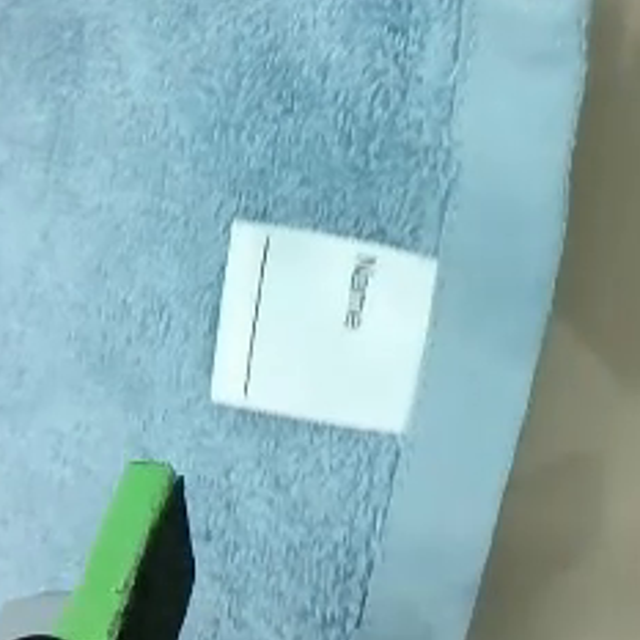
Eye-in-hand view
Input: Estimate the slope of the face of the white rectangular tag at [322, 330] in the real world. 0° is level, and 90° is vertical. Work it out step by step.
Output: Normal (right, down, forward): [-0.19, 0.37, -0.91]
Up: [-0.18, 0.37, -0.91]
Result: 1 degree.
